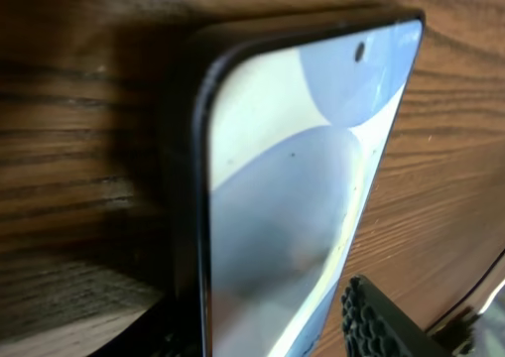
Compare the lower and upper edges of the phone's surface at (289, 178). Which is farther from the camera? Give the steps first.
Normal (right, down, forward): x=0.61, y=0.46, z=-0.64
Result: the lower edge
